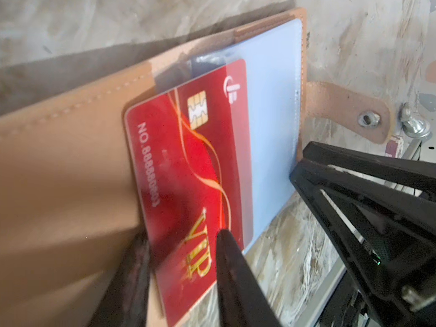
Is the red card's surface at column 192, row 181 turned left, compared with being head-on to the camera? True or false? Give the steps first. Normal (right, down, forward): (0.73, 0.32, -0.61)
Result: false
